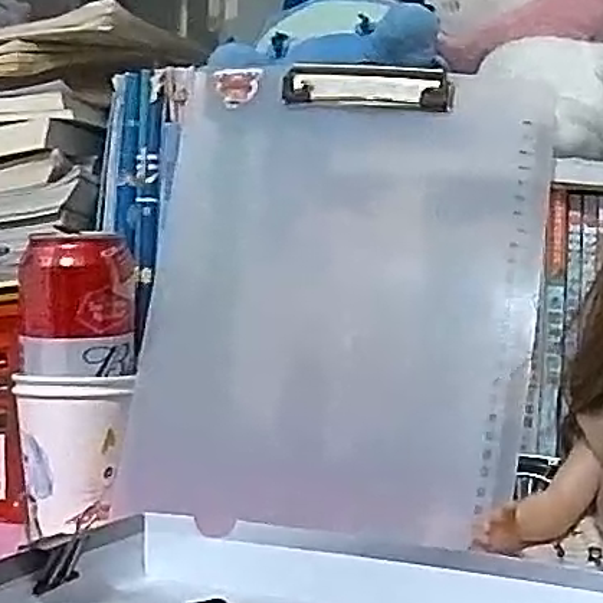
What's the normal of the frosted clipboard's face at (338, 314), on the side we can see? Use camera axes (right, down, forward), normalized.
[-0.28, -0.36, -0.89]
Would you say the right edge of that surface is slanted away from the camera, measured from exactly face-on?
No.
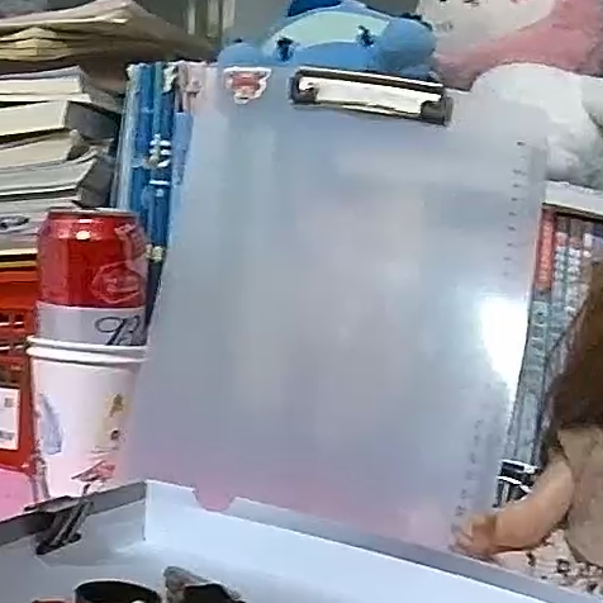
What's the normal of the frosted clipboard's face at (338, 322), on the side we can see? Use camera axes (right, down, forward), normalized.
[-0.24, -0.37, -0.90]
